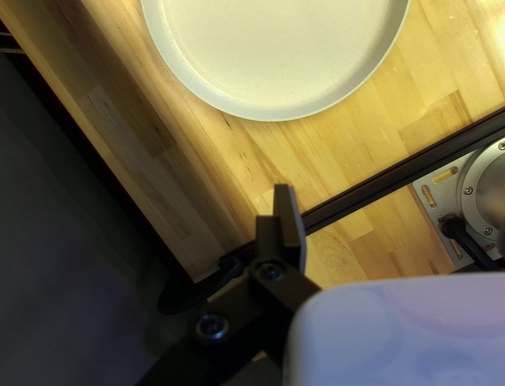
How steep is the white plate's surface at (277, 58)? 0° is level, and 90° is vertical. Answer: 1°
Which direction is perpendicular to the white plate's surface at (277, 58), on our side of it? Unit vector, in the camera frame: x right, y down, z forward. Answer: [-0.05, 0.30, -0.95]
